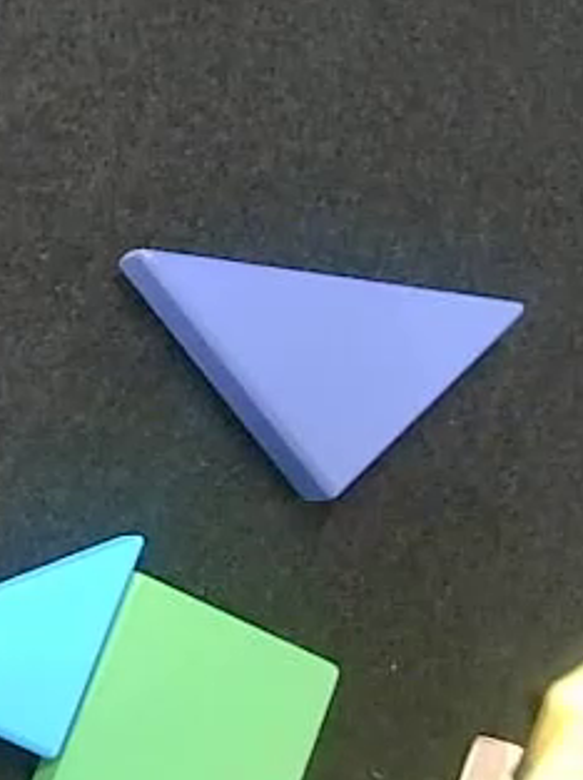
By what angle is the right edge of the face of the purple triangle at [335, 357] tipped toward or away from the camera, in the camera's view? 33° away from the camera.
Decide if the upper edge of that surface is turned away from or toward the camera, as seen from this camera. Away from the camera.
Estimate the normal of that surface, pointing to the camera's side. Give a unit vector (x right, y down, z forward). (0.51, -0.13, -0.85)
